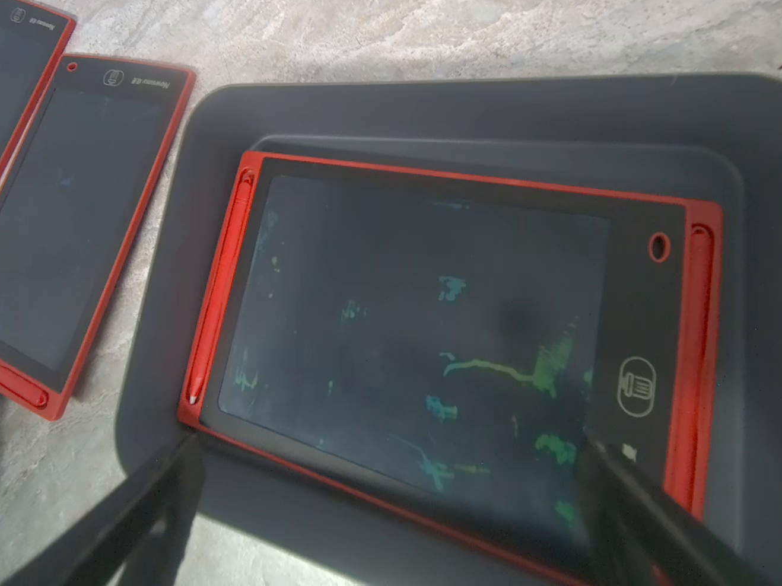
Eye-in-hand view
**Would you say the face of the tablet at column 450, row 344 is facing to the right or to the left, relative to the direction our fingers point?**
To the left

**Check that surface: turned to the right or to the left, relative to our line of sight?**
To the left

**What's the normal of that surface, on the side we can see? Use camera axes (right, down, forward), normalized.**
[-0.30, -0.06, -0.95]

